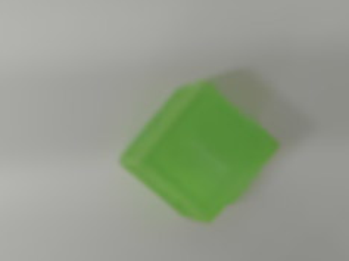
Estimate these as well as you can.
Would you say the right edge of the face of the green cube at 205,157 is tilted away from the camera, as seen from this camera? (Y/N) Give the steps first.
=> Normal (right, down, forward): [0.21, -0.04, -0.98]
Result: Y
